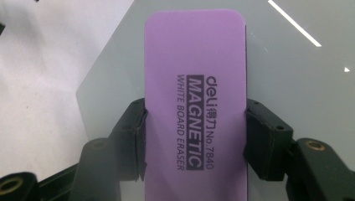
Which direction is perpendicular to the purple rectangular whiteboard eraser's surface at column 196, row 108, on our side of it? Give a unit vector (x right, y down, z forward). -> [-0.10, 0.01, -0.99]
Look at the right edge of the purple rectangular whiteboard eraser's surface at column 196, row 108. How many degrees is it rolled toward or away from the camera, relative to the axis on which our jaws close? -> 6 degrees toward
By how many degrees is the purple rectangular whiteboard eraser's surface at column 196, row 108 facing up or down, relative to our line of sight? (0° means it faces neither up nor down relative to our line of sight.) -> 3 degrees down
